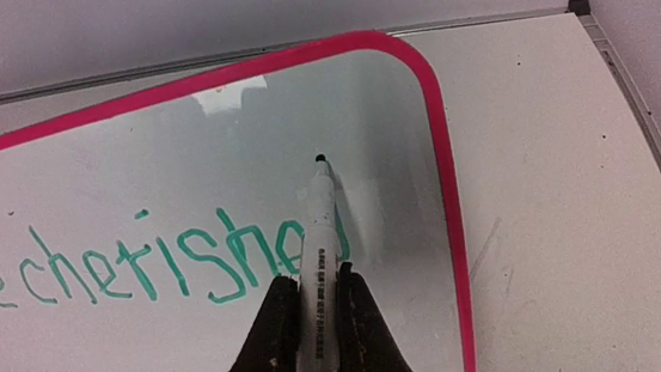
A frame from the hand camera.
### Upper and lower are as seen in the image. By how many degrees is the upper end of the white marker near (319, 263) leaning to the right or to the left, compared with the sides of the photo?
right by 1°

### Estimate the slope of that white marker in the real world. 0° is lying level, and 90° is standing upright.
20°

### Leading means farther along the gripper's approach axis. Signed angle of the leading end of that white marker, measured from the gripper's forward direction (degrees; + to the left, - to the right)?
-1

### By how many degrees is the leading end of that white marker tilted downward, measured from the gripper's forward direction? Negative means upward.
2

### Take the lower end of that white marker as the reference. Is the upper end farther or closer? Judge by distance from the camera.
farther

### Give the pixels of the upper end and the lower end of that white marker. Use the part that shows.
(322, 156) and (317, 371)

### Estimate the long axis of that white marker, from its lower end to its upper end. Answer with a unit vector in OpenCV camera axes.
[-0.01, -0.62, 0.78]

